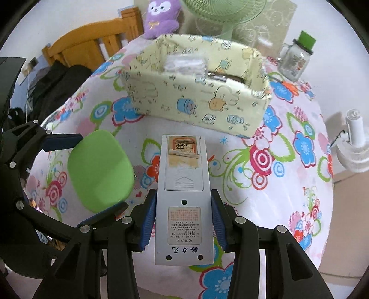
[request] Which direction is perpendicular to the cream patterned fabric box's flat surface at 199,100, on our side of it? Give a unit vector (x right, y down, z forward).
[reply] (-0.27, 0.87, -0.42)
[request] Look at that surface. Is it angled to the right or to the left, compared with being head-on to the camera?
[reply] left
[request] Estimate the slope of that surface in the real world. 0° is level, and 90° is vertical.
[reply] 89°
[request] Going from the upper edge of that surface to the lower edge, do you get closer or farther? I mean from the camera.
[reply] farther
